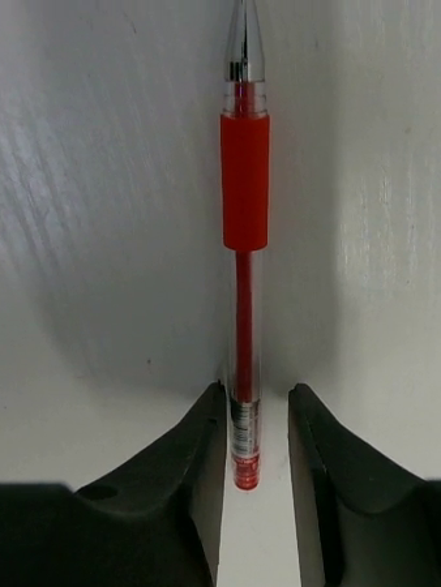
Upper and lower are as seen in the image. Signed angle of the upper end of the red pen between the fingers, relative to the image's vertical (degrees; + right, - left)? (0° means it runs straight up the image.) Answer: 0
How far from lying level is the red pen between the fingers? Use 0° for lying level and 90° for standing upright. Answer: 1°.
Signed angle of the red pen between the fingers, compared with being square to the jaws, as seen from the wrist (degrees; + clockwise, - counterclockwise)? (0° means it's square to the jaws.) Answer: 2
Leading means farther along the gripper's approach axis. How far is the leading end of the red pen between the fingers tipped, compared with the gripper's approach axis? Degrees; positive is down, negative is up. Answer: -74
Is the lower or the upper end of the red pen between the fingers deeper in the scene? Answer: The lower end.
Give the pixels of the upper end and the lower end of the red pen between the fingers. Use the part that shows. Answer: (247, 0) and (244, 489)
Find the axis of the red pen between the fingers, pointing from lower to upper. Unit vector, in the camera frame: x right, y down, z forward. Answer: [-0.02, -0.87, -0.50]
